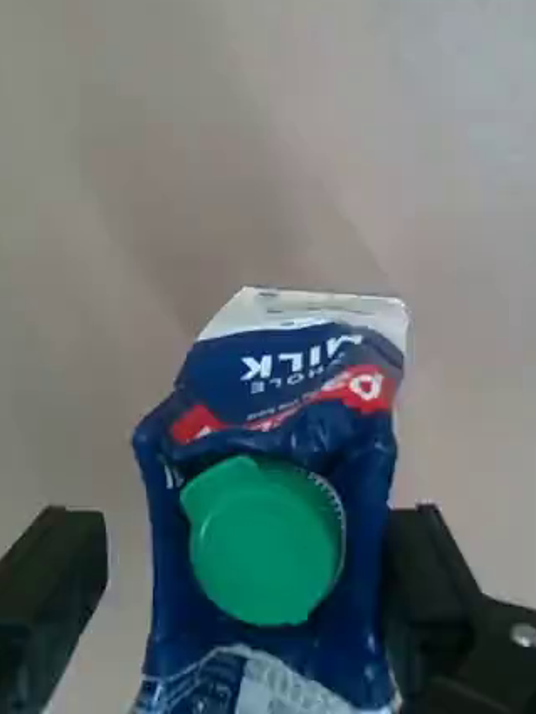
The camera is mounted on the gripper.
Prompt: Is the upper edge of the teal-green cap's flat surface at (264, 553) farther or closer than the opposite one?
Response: Closer.

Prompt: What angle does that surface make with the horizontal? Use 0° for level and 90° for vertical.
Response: 8 degrees.

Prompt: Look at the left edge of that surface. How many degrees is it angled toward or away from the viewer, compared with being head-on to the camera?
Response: 8 degrees away.

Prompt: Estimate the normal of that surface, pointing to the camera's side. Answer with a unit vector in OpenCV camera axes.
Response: [-0.13, 0.17, -0.98]

